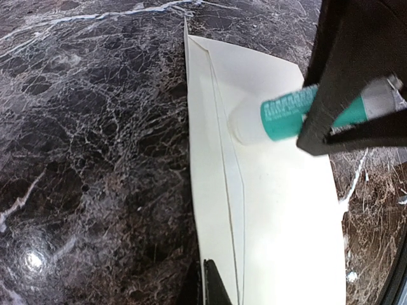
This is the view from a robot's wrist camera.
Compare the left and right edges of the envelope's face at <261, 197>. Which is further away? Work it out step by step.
Normal (right, down, forward): [0.32, -0.33, -0.89]
Result: right
